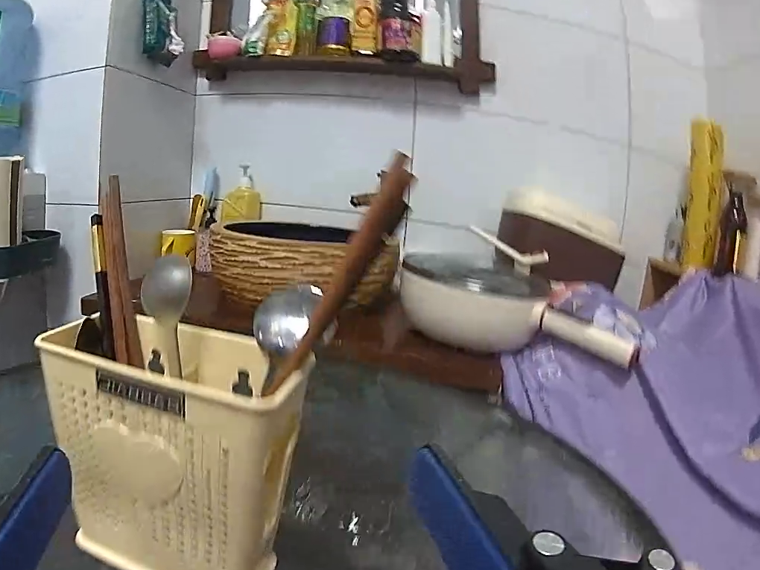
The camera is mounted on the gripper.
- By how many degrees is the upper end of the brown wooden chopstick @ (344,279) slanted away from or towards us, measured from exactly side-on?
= Towards by 3 degrees.
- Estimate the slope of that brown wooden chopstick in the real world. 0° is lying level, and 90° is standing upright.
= 65 degrees.
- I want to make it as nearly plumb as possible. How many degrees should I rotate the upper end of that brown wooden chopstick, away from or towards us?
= Turn it towards us by 9 degrees.
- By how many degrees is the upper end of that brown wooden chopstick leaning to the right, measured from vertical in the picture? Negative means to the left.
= 30
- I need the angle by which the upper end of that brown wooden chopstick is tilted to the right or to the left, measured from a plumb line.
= Right by 24 degrees.
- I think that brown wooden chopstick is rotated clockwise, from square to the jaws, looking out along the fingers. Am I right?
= Yep.
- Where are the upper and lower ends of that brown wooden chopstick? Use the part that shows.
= (412,158) and (272,398)
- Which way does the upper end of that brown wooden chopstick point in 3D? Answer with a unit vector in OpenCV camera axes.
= x=0.51, y=-0.86, z=-0.01
